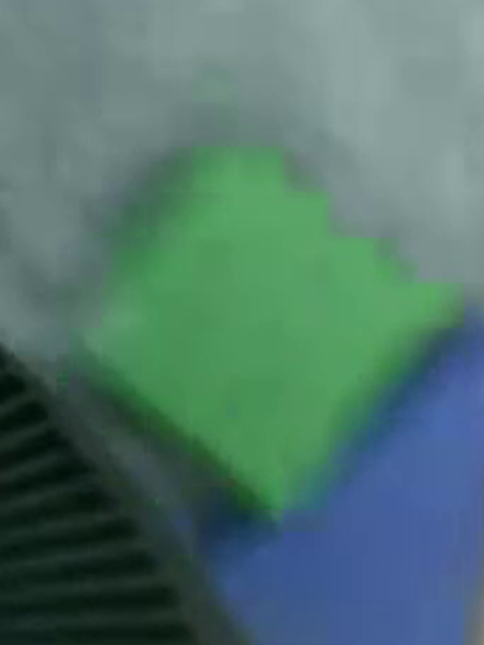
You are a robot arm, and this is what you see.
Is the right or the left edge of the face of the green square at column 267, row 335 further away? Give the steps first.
Normal (right, down, forward): x=0.51, y=0.07, z=-0.86
Result: Right
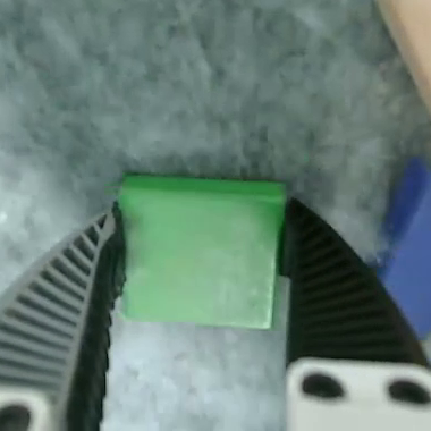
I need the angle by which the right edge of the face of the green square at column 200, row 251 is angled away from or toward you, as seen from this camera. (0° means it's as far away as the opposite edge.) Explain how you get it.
Normal (right, down, forward): x=0.00, y=0.51, z=-0.86
Result: 2° toward
